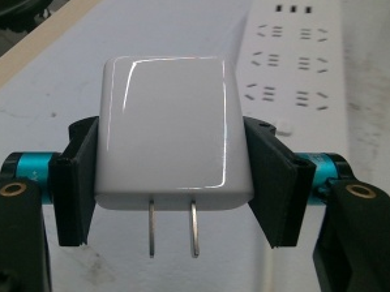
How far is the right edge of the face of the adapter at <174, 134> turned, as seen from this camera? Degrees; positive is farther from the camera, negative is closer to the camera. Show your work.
Normal (right, down, forward): [0.10, -0.35, -0.93]
Result: 2
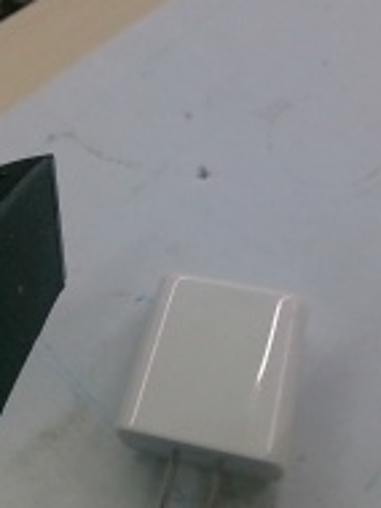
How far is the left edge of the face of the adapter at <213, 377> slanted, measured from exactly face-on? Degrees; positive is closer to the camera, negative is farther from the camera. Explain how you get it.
Normal (right, down, forward): [-0.08, -0.50, -0.86]
Result: -3
